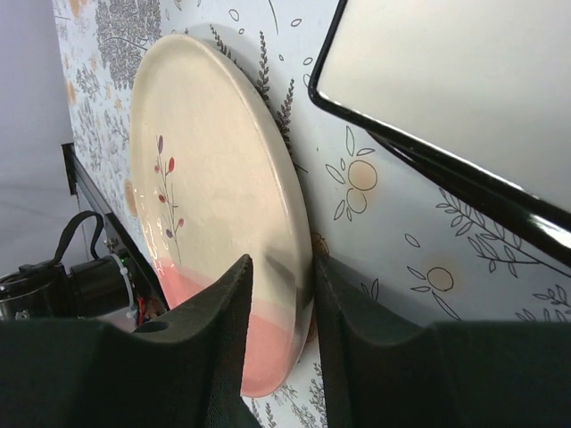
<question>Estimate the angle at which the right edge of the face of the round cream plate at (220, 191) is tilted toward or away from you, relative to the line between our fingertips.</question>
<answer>Toward by 50 degrees</answer>
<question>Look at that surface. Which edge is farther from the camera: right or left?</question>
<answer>Left</answer>
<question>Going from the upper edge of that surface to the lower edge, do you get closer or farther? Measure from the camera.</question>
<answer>Farther</answer>
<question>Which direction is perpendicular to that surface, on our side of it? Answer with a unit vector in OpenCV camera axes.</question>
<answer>x=-0.77, y=0.21, z=-0.61</answer>
